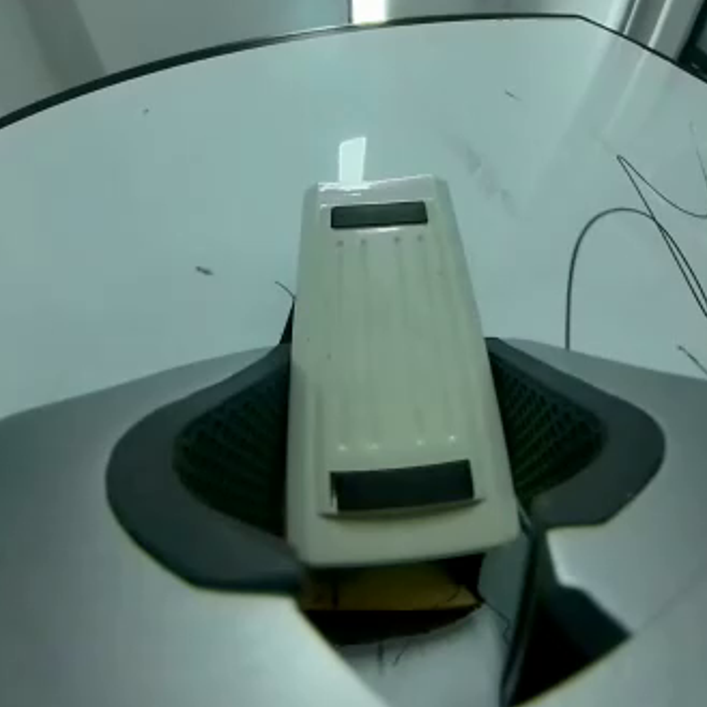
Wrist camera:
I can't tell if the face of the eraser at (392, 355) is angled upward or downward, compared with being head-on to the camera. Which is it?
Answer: upward
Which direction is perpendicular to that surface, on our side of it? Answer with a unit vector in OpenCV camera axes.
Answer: [-0.03, -0.20, -0.98]
